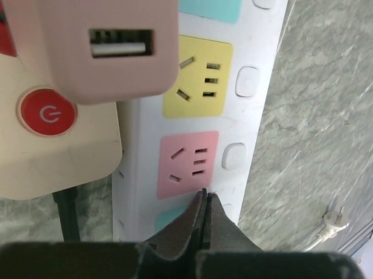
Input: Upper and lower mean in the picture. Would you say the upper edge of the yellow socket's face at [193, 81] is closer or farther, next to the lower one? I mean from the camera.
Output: closer
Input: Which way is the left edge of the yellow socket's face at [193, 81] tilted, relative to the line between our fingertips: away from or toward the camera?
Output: toward the camera
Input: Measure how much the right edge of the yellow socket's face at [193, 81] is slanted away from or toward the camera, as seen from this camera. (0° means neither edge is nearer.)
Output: away from the camera by 36 deg
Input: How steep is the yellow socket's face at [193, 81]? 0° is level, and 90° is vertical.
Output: 1 deg
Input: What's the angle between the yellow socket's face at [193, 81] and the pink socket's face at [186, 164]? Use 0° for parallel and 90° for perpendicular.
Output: 0 deg
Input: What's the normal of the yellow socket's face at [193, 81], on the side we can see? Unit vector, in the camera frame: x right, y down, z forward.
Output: x=0.56, y=0.34, z=-0.76
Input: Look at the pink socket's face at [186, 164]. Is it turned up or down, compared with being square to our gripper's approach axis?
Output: up
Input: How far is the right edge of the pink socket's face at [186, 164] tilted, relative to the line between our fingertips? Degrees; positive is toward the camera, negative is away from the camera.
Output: -41
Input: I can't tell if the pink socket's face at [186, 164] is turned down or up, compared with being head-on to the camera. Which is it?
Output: down
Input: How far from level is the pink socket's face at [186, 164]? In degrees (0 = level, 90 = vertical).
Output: 1 deg
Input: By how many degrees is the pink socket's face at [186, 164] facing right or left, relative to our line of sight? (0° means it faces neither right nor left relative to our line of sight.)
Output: right by 38 deg
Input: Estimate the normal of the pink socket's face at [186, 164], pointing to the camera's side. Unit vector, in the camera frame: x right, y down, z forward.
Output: x=0.56, y=0.33, z=-0.76
